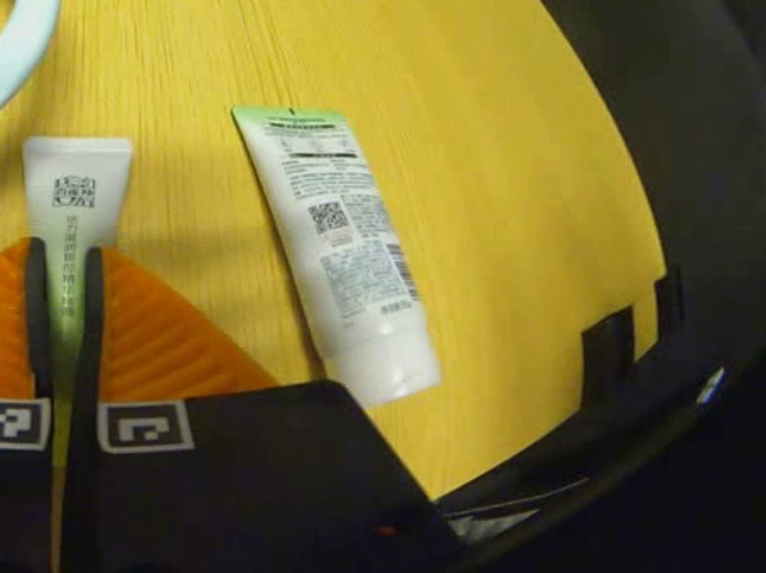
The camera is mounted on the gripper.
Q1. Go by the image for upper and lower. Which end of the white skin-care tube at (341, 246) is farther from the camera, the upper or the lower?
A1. The upper end

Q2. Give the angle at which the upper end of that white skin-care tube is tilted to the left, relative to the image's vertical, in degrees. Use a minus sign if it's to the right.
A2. 19

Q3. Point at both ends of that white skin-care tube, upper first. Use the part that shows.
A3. (278, 89) and (386, 403)

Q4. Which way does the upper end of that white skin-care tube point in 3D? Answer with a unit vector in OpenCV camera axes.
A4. x=-0.33, y=-0.92, z=0.22

